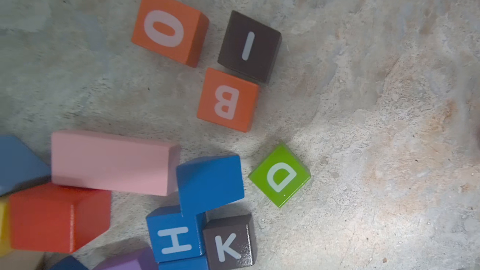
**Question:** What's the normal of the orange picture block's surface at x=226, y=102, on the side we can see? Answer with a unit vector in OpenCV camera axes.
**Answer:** (-0.23, 0.14, -0.96)

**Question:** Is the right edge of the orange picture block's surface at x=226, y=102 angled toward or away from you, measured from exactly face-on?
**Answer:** toward

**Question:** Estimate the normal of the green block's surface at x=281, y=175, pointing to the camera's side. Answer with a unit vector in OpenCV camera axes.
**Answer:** (-0.20, 0.12, -0.97)

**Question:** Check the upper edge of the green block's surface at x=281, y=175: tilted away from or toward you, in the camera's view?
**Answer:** toward

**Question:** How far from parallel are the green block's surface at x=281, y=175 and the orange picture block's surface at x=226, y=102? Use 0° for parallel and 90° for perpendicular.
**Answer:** 2 deg

